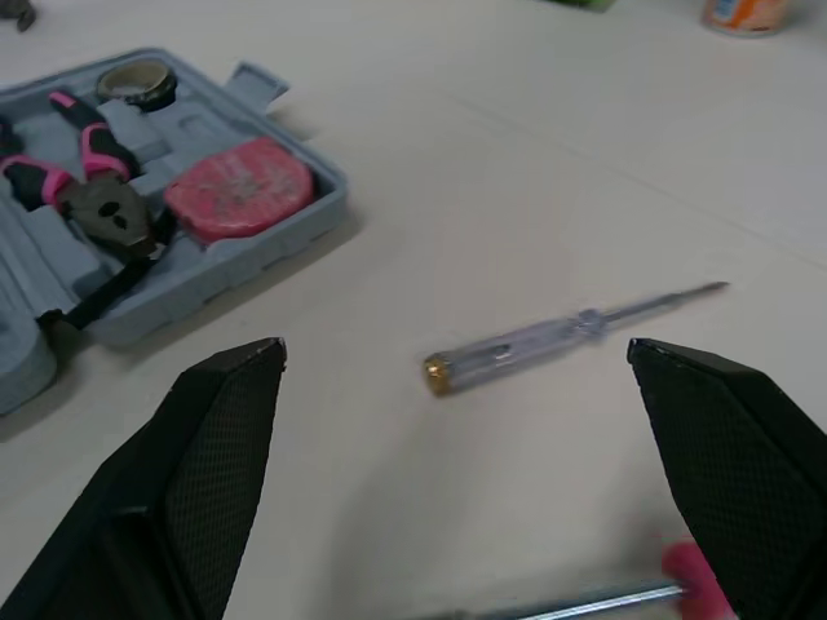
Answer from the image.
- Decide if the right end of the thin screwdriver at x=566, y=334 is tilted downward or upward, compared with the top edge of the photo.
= up
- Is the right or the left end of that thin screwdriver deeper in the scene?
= right
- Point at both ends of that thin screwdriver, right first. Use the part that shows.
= x=727, y=281 and x=425, y=379
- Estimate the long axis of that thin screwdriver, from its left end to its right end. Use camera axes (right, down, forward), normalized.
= x=0.93, y=-0.26, z=0.25
